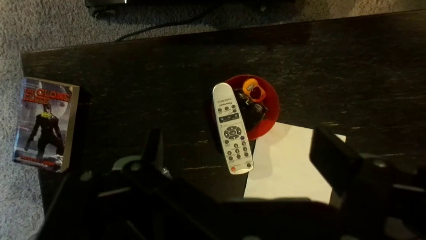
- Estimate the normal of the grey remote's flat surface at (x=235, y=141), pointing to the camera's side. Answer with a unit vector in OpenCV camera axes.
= [0.08, 0.27, -0.96]
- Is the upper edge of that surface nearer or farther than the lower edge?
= Nearer.
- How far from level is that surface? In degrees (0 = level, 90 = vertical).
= 8°.
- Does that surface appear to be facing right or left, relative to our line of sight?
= Right.
